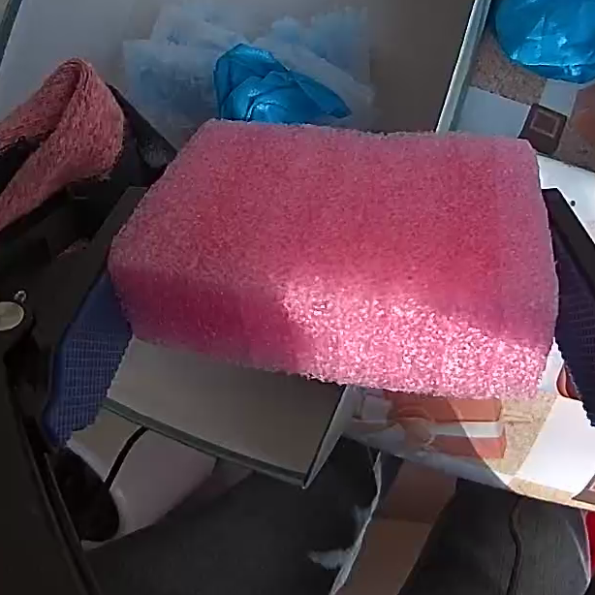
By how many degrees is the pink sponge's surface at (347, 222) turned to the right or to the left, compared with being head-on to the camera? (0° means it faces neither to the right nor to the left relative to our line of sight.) left by 3 deg
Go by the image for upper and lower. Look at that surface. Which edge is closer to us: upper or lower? lower
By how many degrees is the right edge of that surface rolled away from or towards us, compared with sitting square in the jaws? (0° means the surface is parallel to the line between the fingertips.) towards by 3 deg
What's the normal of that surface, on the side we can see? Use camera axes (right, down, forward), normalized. (-0.09, -0.61, -0.79)
